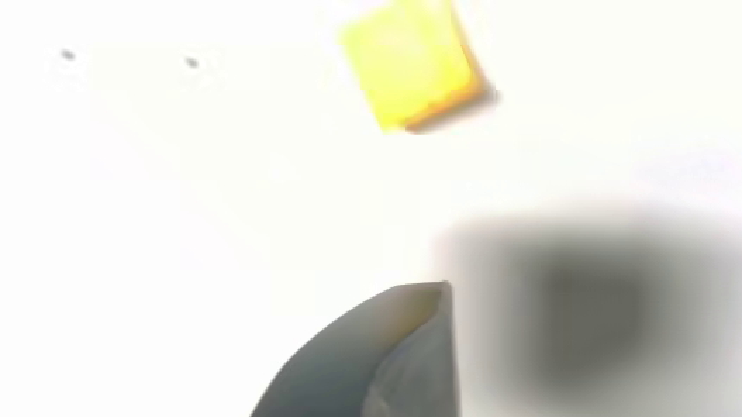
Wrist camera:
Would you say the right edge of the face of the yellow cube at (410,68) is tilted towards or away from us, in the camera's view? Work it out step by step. Normal (right, down, forward): [-0.25, 0.17, -0.95]
Result: towards us
